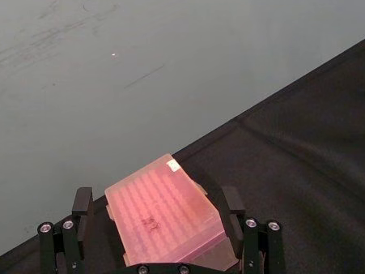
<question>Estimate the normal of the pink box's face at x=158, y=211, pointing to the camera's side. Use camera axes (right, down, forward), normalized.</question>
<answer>x=-0.29, y=-0.78, z=-0.56</answer>
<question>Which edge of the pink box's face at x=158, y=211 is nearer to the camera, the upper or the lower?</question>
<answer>the lower edge</answer>
